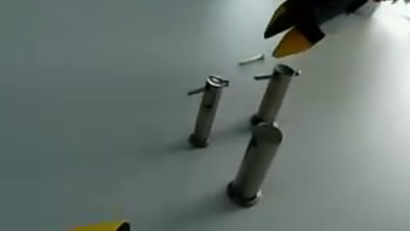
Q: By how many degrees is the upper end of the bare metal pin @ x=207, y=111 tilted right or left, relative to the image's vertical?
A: Right by 15°.
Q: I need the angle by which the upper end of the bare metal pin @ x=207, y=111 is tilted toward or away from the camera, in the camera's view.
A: Toward the camera by 39°.
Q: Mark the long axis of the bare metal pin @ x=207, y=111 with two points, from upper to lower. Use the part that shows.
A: x=216, y=76 and x=197, y=147
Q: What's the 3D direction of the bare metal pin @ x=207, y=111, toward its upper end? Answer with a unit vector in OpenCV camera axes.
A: x=0.20, y=-0.75, z=-0.64
